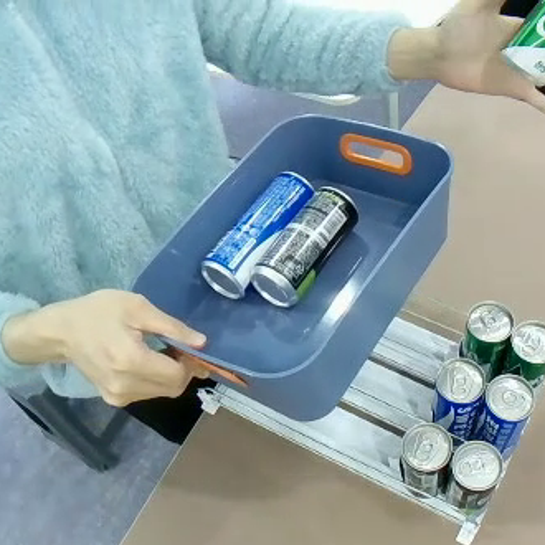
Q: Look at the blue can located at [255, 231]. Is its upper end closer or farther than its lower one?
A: farther
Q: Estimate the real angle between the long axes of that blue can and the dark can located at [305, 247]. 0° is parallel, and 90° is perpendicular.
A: 2 degrees
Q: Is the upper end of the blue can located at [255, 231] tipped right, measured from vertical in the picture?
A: yes
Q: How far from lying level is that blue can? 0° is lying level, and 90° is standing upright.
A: 2 degrees
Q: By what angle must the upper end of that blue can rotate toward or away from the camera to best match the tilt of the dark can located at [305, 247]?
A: turn it toward the camera by 2 degrees
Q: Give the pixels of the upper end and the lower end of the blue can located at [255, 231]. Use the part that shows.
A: [299, 175] and [212, 288]
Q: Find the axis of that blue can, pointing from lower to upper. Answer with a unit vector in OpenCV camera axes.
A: x=0.55, y=-0.75, z=0.37
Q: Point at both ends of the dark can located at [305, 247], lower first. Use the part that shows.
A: [266, 300] and [345, 195]
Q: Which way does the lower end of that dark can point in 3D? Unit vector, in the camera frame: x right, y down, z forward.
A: x=-0.56, y=0.76, z=-0.33
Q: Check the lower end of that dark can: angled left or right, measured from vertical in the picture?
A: left
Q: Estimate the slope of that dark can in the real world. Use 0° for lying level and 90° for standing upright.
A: 4 degrees
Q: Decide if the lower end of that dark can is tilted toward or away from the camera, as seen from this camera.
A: toward
